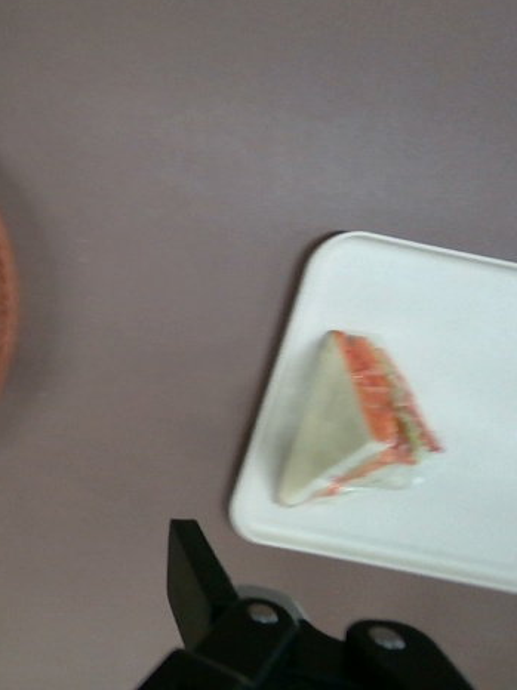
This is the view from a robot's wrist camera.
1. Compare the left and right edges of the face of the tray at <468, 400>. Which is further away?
The right edge.
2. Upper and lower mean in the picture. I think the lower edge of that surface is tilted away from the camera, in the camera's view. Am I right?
Yes.
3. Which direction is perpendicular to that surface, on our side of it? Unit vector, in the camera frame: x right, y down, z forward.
[0.31, 0.27, -0.91]
